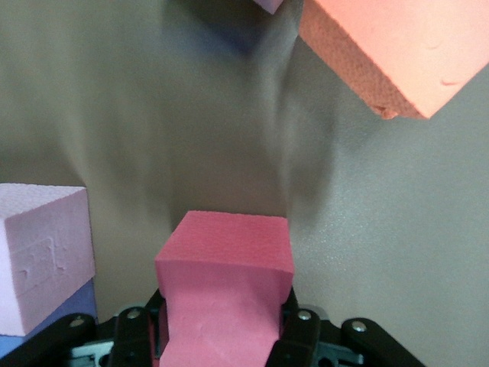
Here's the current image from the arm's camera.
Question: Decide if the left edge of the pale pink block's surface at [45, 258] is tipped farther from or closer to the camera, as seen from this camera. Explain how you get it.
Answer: Normal (right, down, forward): (0.99, 0.07, -0.13)
Result: Closer

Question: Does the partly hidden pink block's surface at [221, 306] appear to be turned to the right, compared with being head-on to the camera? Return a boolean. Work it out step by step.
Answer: Normal (right, down, forward): (-0.09, 0.24, -0.97)
Result: False

